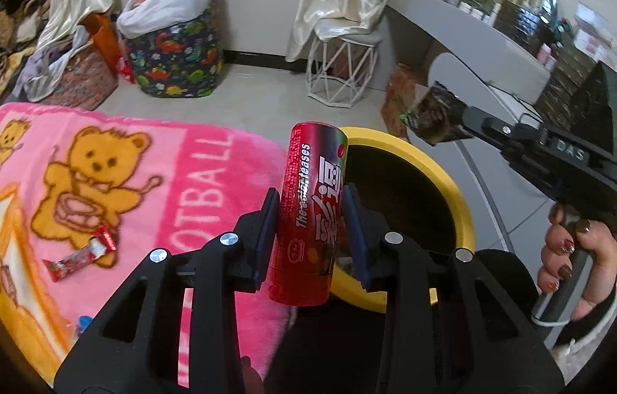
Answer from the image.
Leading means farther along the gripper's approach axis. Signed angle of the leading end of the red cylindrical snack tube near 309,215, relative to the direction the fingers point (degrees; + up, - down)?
56
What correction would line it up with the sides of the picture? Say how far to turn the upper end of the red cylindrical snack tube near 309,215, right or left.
turn it 7° left
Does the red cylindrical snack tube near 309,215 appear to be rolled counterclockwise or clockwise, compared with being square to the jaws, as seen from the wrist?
clockwise
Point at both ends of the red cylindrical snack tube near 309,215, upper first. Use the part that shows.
320,122 and 296,306
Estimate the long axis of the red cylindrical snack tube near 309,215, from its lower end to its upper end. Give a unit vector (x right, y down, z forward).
(0.13, -0.99, 0.08)
